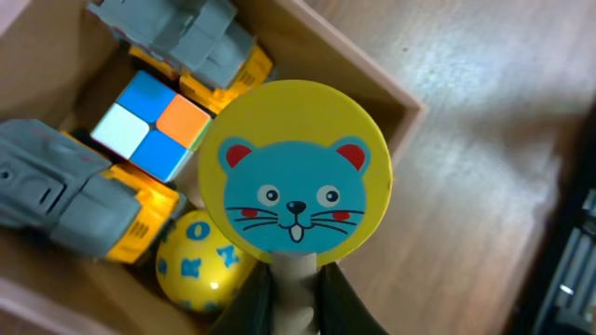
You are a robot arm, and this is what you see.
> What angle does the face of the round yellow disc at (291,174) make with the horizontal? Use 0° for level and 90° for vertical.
19 degrees
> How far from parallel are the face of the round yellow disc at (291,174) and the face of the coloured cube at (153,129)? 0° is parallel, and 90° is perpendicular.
19 degrees
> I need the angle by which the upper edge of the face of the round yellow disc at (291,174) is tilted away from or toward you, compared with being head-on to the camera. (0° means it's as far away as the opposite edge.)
toward by 7 degrees
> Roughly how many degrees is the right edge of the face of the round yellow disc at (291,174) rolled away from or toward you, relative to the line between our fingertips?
toward by 5 degrees
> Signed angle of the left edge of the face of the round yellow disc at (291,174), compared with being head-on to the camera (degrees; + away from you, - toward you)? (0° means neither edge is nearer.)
6
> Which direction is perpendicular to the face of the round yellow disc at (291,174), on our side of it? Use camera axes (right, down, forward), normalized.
x=-0.08, y=0.10, z=-0.99
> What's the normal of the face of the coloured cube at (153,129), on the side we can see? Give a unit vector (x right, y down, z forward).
x=0.24, y=0.02, z=-0.97
